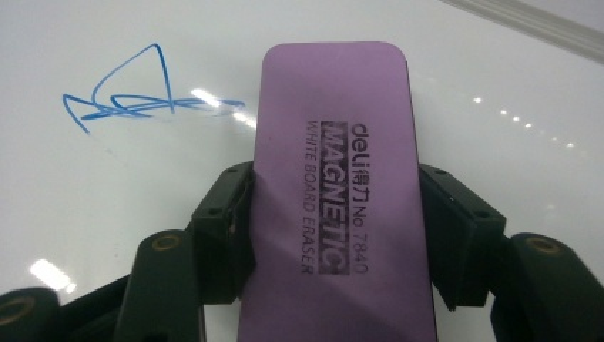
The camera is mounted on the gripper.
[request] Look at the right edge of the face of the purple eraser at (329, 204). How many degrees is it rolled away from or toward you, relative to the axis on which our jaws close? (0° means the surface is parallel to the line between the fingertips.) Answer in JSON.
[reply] {"direction": "toward", "degrees": 5}
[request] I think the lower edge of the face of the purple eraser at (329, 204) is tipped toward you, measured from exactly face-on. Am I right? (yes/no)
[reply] yes
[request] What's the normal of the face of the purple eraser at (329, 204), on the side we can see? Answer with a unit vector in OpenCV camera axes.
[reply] (-0.08, -0.28, -0.96)
